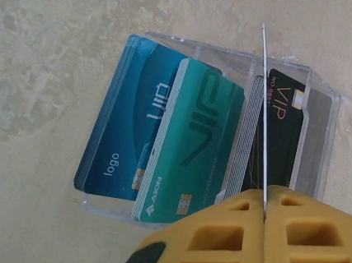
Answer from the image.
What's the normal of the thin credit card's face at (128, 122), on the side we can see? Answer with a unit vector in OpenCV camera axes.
[0.21, -0.04, -0.98]
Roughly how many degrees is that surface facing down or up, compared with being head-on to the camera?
up by 4°
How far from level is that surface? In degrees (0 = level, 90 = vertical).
38°
